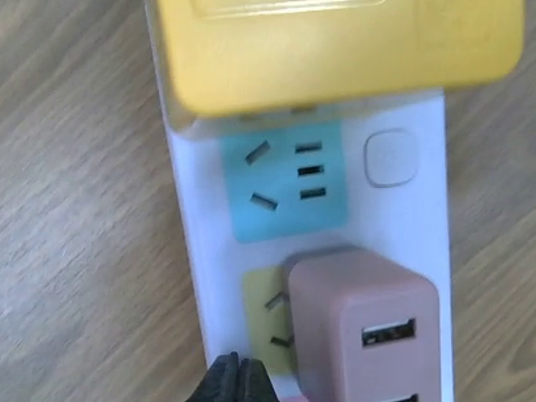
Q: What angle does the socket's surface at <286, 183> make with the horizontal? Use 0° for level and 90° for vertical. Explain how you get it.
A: Normal (right, down, forward): x=0.21, y=0.09, z=-0.97
Up: x=0.21, y=0.05, z=-0.98
Result: 3 degrees
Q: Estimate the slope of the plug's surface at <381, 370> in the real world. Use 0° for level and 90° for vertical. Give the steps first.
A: Normal (right, down, forward): x=0.18, y=0.05, z=-0.98
Up: x=0.21, y=0.05, z=-0.98
Result: 2 degrees
